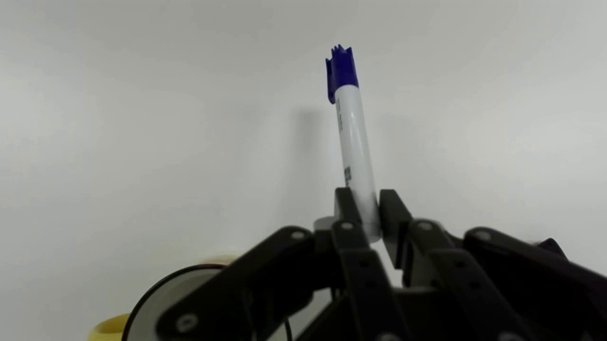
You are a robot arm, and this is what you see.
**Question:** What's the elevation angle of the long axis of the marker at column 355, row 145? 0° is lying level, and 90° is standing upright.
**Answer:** 26 degrees.

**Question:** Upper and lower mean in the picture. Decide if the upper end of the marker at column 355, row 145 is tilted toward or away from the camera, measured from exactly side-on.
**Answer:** Away.

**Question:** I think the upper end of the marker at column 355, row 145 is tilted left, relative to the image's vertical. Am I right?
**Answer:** Yes.

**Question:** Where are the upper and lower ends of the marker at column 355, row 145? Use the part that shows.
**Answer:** column 336, row 45 and column 373, row 241

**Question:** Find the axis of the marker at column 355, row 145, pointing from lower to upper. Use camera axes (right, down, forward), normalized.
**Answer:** [-0.08, -0.86, 0.51]

